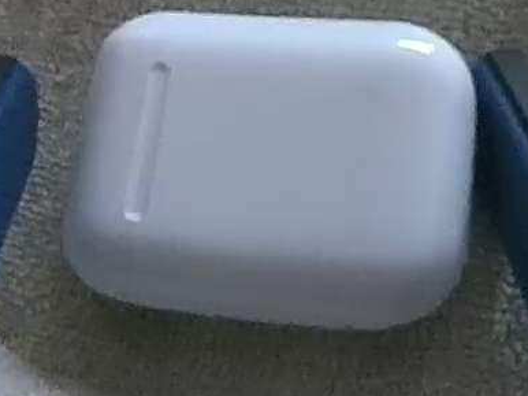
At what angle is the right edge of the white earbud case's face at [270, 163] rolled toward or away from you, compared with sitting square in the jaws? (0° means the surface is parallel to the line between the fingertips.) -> 11° toward
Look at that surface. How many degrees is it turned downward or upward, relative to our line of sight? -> 11° up
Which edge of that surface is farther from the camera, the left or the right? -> left
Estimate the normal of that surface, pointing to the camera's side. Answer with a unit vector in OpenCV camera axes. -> [-0.16, -0.15, -0.98]
